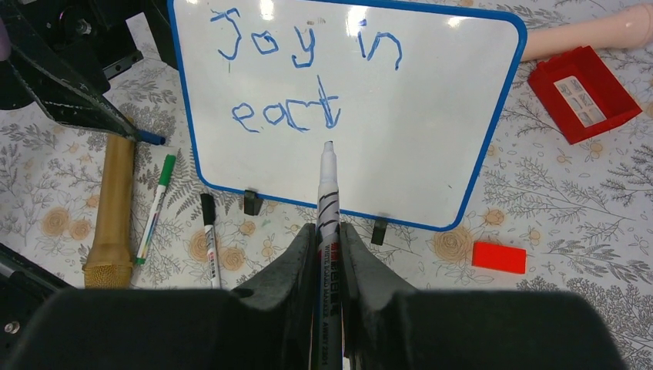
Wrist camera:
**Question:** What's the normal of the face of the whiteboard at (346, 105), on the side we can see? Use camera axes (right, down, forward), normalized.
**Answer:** (-0.27, 0.50, -0.82)

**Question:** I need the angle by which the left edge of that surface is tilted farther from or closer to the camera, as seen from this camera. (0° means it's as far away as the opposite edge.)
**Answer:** farther from the camera by 13°

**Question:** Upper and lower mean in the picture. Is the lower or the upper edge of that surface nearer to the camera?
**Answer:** the upper edge

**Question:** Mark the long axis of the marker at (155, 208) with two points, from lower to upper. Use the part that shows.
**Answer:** (138, 265) and (172, 154)

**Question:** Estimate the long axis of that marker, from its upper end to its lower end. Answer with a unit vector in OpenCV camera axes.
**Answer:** (-0.15, 0.94, -0.30)

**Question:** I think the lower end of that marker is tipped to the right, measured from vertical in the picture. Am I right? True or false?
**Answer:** false

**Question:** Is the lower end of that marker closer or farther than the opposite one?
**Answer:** closer

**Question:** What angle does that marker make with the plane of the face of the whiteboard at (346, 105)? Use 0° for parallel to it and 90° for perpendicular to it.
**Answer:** 49°

